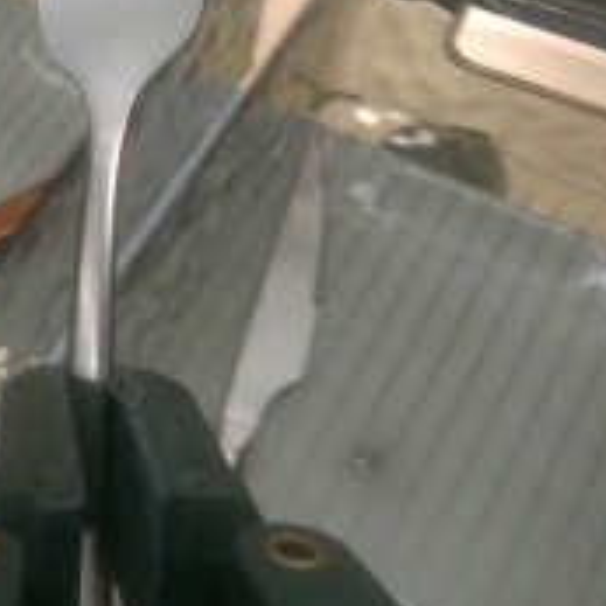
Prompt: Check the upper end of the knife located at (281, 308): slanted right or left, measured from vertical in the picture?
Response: right

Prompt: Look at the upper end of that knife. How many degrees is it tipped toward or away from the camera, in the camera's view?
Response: 29 degrees away from the camera

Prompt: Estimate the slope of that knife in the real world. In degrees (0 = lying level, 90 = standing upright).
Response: 1 degree

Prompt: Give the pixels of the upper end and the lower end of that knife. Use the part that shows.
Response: (328, 144) and (236, 462)

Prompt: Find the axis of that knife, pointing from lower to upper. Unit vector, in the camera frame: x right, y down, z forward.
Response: [0.21, -0.85, 0.48]

